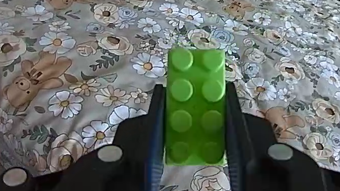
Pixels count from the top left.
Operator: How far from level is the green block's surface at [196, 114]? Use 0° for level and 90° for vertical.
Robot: 46°
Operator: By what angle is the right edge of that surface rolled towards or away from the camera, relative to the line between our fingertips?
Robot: 3° away
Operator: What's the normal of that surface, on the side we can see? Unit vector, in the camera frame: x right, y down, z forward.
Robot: [-0.02, -0.02, -1.00]
